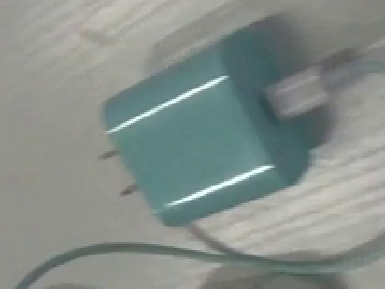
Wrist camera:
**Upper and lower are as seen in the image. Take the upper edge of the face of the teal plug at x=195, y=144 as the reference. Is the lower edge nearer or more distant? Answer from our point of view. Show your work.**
Normal (right, down, forward): (-0.40, 0.38, -0.83)
Result: more distant

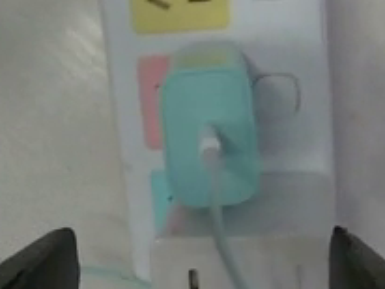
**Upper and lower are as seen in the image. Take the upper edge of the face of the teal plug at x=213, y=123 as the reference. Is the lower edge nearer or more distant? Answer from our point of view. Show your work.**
Normal (right, down, forward): (-0.11, 0.28, -0.95)
Result: more distant

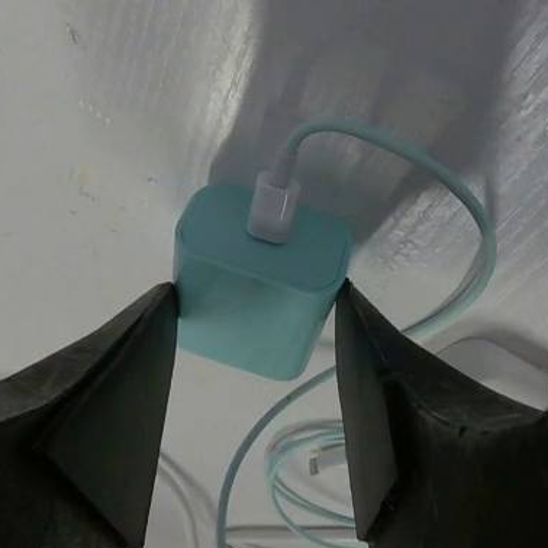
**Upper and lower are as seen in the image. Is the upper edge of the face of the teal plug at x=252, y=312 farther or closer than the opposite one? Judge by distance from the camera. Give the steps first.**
Normal (right, down, forward): (-0.28, 0.70, -0.66)
Result: closer

